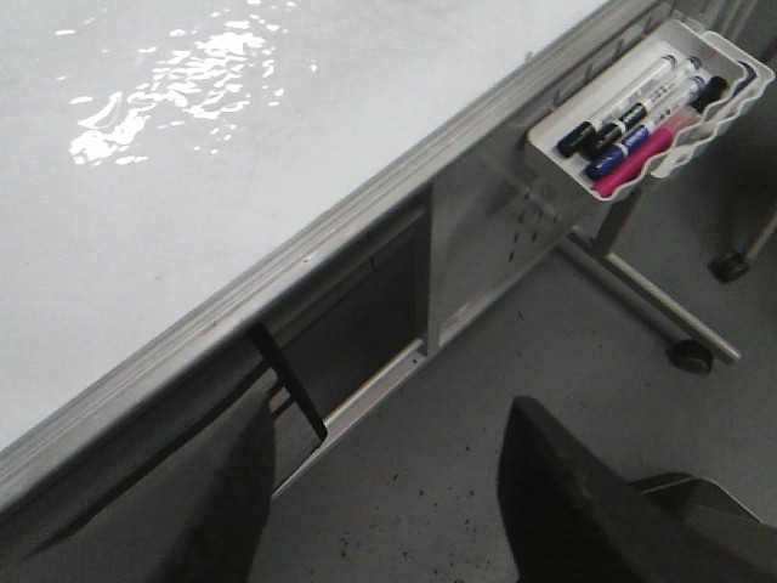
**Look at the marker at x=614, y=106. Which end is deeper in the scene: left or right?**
right

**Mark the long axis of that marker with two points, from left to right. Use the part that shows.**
x=560, y=152 and x=673, y=56

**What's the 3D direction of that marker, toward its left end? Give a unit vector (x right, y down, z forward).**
x=-0.74, y=0.62, z=-0.27

